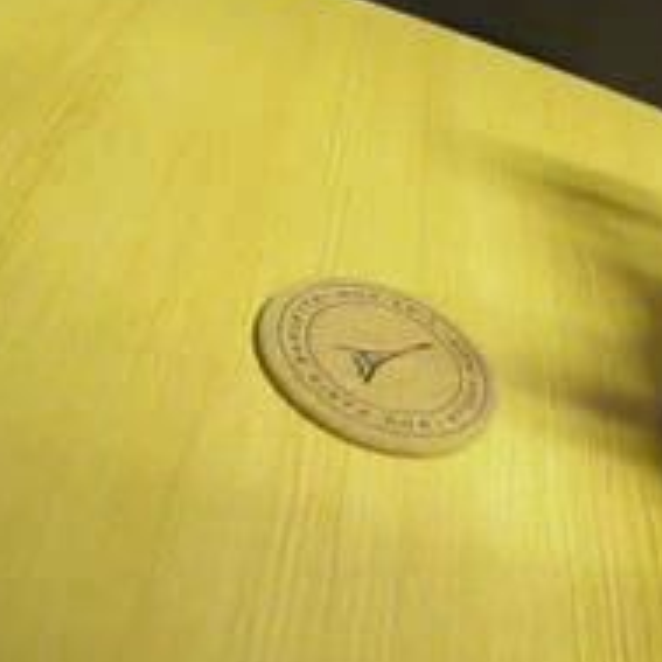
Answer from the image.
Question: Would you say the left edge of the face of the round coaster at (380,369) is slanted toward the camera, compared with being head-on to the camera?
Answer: yes

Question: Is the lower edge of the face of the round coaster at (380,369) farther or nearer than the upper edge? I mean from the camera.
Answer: nearer

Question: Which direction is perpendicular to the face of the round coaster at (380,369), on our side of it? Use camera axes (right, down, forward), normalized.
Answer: x=0.38, y=-0.70, z=-0.61

